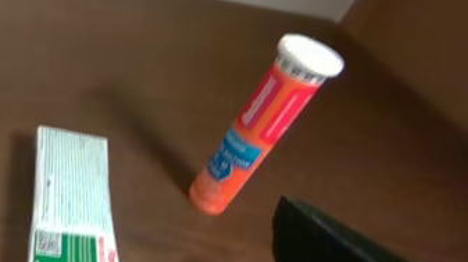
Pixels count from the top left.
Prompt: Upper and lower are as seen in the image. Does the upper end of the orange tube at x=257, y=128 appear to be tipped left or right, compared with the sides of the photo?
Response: right

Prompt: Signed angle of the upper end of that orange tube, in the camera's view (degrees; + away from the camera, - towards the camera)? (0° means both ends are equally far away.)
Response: -37

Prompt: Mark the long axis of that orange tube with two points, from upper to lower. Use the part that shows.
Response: x=317, y=41 and x=200, y=209

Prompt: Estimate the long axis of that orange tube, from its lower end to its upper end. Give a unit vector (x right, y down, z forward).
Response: x=0.42, y=-0.68, z=-0.60

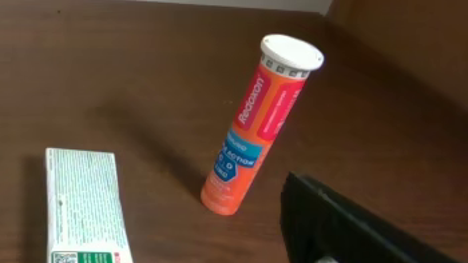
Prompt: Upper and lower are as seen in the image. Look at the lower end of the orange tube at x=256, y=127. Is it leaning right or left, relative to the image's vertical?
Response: left

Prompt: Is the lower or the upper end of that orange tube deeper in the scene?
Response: lower

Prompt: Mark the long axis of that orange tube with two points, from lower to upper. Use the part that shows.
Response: x=212, y=211 and x=300, y=41

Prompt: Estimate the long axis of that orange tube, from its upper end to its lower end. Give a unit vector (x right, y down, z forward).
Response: x=-0.34, y=0.72, z=0.60

